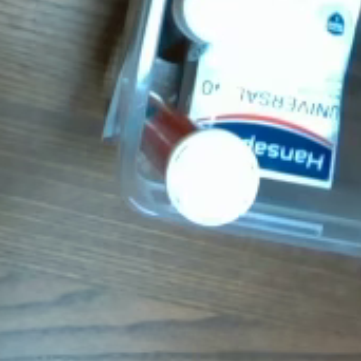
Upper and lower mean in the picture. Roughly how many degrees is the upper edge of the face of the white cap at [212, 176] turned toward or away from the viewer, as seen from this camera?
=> Toward by 14°.
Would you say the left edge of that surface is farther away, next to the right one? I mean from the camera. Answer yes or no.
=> No.
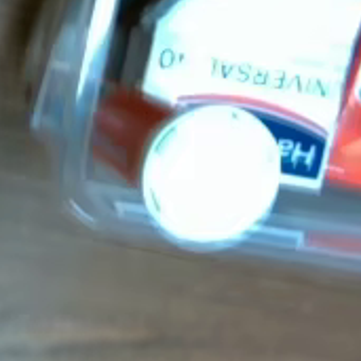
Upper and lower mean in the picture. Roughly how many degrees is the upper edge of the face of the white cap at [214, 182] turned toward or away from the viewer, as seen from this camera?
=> Toward by 16°.
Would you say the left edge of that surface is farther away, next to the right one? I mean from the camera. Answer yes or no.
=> No.
